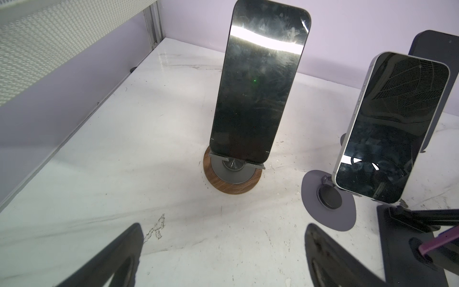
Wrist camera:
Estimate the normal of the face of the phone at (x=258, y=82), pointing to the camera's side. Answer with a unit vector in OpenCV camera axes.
[-0.06, 0.36, -0.93]
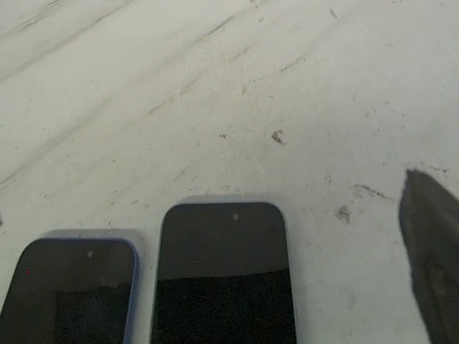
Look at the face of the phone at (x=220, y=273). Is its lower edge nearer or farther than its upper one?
nearer
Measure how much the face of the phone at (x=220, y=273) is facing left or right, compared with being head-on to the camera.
left by 8°
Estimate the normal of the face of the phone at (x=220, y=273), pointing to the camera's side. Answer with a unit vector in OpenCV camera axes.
[-0.12, -0.47, -0.87]
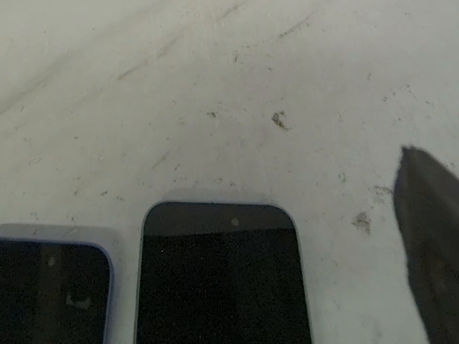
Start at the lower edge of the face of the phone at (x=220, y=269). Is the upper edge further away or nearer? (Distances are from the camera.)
further away
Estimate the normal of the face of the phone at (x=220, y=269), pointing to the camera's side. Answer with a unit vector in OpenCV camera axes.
[0.04, -0.39, -0.92]
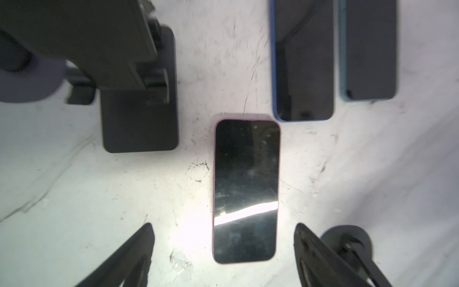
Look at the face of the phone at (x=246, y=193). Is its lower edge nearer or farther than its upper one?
farther
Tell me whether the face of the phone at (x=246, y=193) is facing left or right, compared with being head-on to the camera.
right
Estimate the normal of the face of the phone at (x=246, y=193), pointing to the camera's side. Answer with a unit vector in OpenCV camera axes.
[0.14, 0.07, -0.99]
